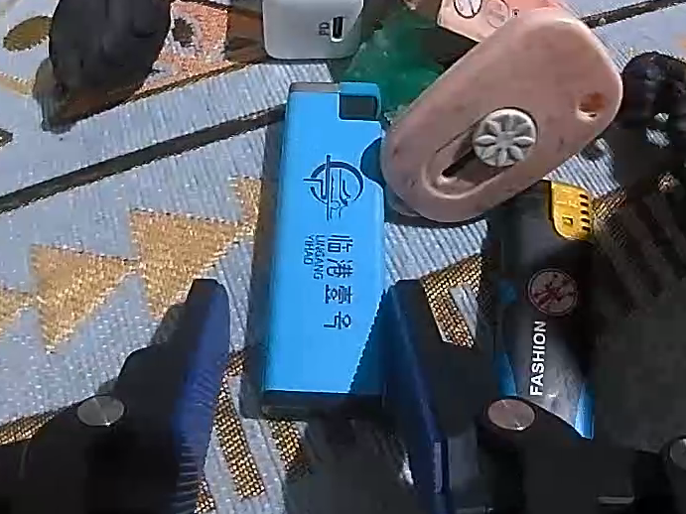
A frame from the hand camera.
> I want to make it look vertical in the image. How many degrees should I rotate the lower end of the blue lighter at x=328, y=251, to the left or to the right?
Turn it to the right by 3°.
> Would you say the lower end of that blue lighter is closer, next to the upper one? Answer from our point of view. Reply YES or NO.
YES
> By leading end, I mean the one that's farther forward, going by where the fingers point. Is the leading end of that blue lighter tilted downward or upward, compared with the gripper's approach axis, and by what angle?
Upward by 37°.
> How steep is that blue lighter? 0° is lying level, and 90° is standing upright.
0°.
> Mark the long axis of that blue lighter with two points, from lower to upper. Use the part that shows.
x=320, y=420 and x=335, y=81
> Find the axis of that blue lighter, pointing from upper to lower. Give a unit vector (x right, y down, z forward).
x=-0.03, y=0.89, z=-0.45
